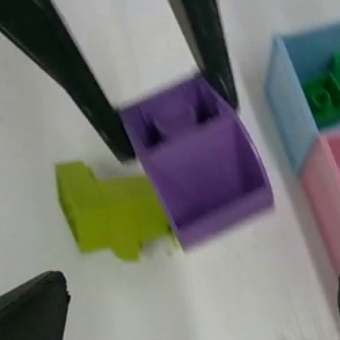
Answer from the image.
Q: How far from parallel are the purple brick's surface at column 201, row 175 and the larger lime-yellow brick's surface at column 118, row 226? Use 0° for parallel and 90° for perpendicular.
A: 20°
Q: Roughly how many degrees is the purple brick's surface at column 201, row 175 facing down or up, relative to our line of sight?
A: 11° down
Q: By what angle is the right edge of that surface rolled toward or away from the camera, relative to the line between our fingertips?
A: 18° away from the camera
